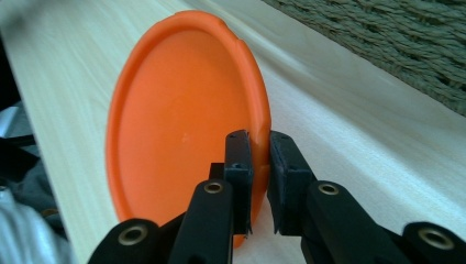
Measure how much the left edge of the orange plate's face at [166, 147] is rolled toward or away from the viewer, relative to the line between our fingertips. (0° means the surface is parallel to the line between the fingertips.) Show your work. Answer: Normal (right, down, forward): [-0.39, -0.22, -0.89]
Line between the fingertips: [1.00, 0.01, 0.01]
Result: Away by 23°.
